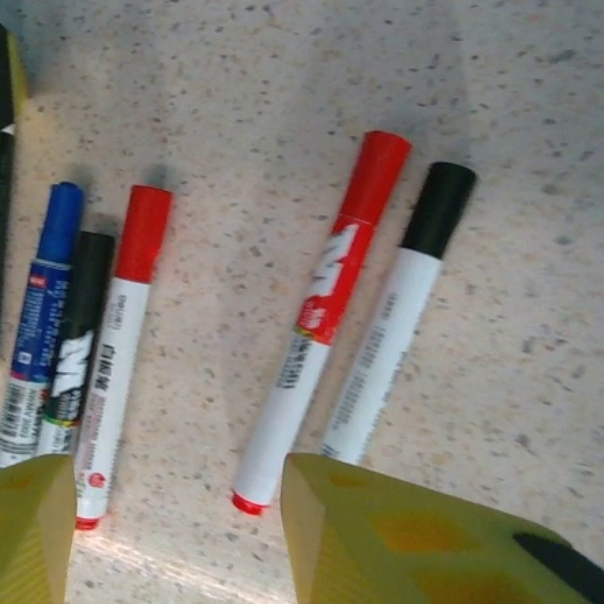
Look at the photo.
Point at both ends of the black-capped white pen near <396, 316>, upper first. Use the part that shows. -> <457, 164> and <337, 461>
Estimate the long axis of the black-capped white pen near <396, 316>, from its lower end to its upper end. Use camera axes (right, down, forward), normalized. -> x=0.35, y=-0.93, z=-0.04
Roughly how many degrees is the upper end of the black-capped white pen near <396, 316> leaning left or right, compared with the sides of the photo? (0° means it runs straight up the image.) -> 22 deg right
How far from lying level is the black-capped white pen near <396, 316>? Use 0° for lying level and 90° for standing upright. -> 1 deg
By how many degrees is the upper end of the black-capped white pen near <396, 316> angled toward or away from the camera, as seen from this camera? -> 0 deg
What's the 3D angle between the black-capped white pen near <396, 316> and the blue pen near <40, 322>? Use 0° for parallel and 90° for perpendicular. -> 8 deg
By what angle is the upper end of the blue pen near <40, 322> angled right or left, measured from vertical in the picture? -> 12 deg right
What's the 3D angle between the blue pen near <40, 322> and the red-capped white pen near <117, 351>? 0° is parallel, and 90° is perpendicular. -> 2 deg
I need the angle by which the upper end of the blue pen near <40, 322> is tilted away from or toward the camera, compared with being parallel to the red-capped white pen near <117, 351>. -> 2 deg away
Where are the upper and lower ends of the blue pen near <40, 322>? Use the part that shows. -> <70, 183> and <8, 469>
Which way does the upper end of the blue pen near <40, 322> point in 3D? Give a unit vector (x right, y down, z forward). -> x=0.22, y=-0.98, z=0.00
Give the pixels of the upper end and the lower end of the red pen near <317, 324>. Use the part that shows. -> <389, 133> and <244, 512>
